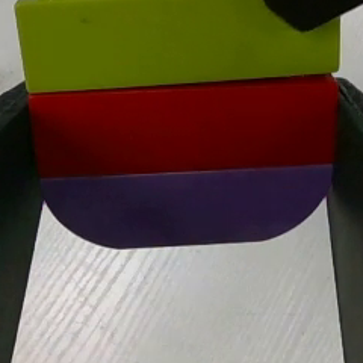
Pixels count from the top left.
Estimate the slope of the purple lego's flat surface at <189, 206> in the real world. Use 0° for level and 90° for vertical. 39°.
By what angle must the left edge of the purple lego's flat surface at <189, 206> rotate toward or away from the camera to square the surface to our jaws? Turn it away from the camera by 3°.
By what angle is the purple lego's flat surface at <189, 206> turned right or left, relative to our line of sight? Right by 2°.
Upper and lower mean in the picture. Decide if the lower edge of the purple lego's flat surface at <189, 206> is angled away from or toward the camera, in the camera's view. Away from the camera.
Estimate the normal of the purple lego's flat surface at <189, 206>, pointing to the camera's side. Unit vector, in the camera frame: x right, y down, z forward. (0.02, 0.57, -0.82)
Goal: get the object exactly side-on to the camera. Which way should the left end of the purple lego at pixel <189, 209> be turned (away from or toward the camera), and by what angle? 0°.
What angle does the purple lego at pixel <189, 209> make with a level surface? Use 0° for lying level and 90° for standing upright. 12°.
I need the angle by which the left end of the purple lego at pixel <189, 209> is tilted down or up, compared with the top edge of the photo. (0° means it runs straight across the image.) Down by 3°.
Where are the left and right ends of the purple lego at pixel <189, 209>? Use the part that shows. <41, 216> and <335, 201>
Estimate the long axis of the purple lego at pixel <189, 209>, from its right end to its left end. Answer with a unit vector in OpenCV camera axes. (-1.00, 0.04, 0.01)
